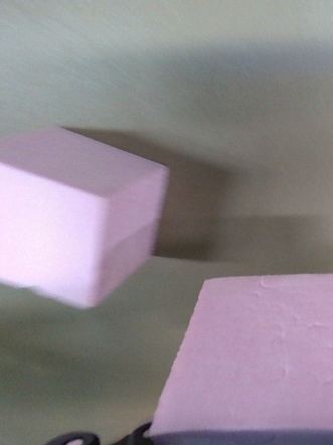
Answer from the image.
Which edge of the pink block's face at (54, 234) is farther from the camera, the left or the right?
left
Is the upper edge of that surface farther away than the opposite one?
no
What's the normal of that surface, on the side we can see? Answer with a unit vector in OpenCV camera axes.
[-0.41, 0.34, -0.85]
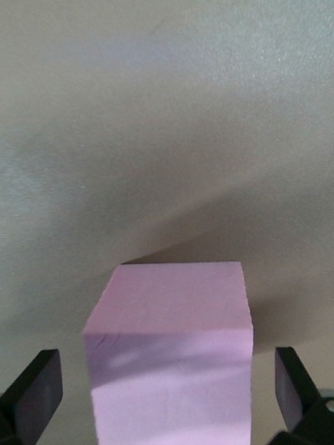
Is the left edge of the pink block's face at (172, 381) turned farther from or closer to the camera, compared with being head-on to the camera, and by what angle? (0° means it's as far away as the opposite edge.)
6° farther
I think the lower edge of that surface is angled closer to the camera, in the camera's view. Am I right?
no
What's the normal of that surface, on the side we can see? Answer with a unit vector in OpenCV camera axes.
[-0.10, 0.28, -0.95]
